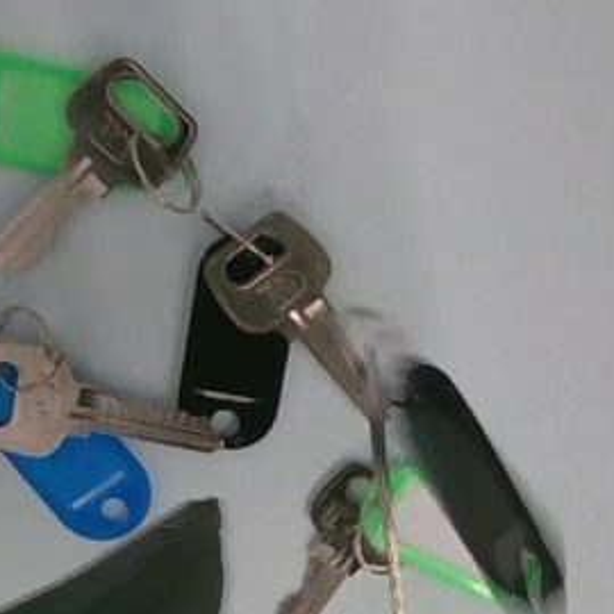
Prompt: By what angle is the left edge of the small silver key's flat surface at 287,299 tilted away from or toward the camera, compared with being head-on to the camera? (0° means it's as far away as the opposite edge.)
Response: 2 degrees toward

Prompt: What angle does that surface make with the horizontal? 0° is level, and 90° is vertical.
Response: 5 degrees

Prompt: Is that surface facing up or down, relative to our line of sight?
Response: down

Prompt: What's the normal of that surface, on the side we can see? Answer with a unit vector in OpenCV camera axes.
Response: x=0.04, y=0.17, z=-0.98

